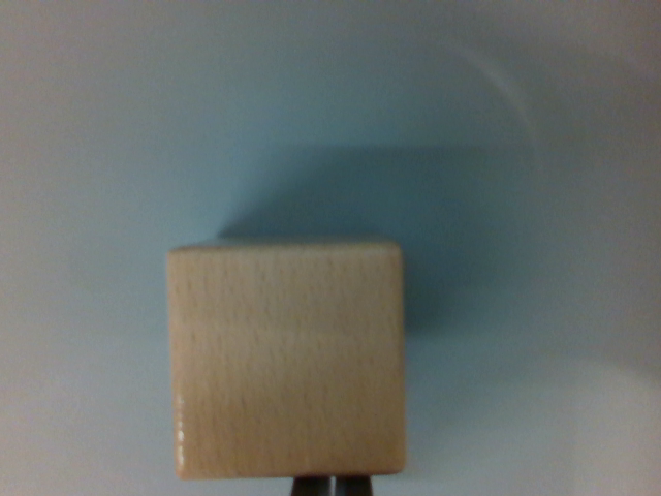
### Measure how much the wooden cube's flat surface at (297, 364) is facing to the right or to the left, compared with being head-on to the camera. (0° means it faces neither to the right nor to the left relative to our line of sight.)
3 degrees to the left

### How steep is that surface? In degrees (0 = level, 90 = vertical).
3 degrees

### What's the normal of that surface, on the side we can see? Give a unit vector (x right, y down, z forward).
(-0.01, 0.03, -1.00)

